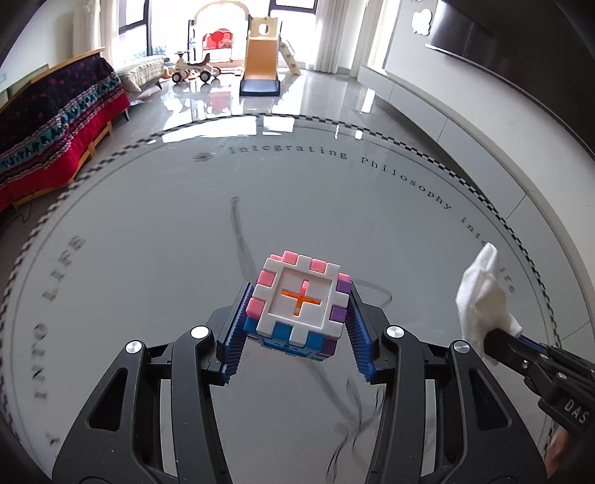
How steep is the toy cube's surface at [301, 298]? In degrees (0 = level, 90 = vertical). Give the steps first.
Normal (right, down, forward): [0.05, -0.60, -0.80]
Up: [0.13, -0.60, -0.79]
Result: 4 degrees.

